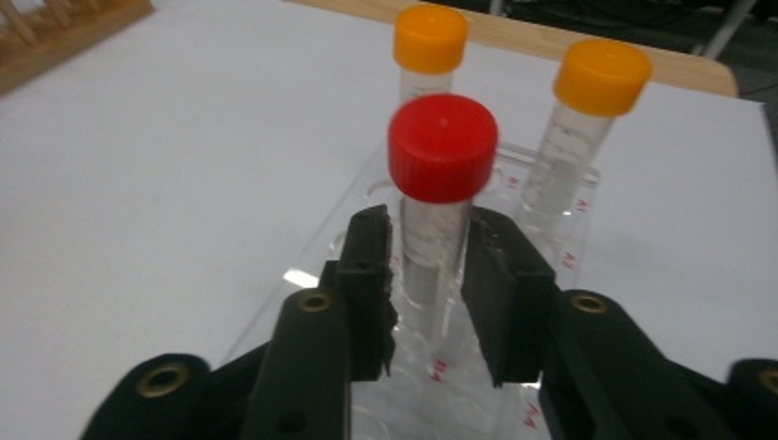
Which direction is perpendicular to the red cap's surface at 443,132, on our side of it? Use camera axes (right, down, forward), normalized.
x=-0.04, y=-0.59, z=-0.81

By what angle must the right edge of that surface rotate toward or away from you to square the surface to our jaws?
Turn it 3 deg away from me.

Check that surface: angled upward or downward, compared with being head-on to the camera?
Upward.

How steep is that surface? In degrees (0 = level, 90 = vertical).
3 deg.

